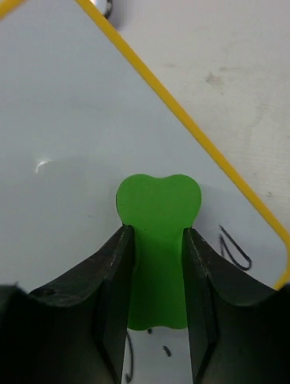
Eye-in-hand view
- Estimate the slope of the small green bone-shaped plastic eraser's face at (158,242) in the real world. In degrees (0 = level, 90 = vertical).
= 31°
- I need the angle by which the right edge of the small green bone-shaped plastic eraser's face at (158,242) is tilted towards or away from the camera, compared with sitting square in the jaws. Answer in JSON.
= {"direction": "away", "degrees": 4}
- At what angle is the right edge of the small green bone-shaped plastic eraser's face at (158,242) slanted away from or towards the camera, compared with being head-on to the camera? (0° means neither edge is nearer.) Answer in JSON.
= {"direction": "away", "degrees": 4}
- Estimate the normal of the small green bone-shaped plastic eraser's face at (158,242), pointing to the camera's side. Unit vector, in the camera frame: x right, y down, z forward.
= (0.03, -0.01, -1.00)
